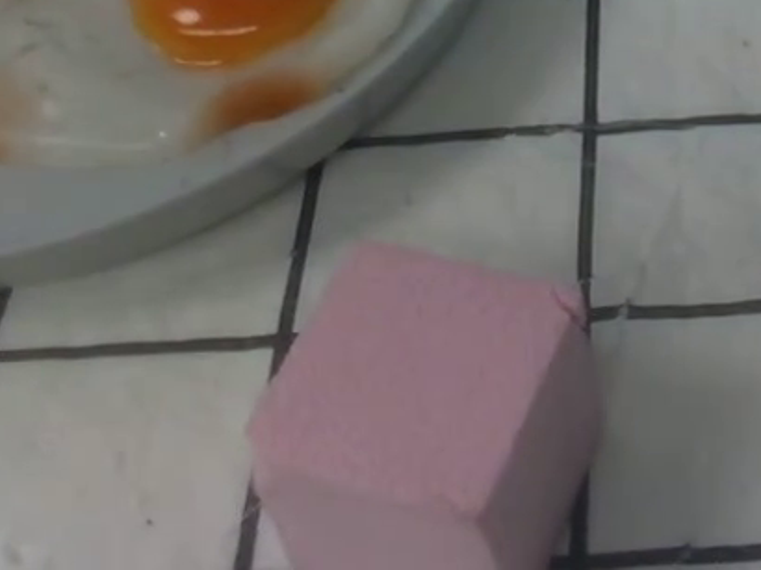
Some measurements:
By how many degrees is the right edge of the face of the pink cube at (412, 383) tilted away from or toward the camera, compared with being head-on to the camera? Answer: Toward by 13 degrees.
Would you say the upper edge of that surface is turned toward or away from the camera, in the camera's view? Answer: Away.
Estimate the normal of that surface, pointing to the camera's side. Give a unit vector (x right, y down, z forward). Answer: (-0.21, -0.54, -0.82)
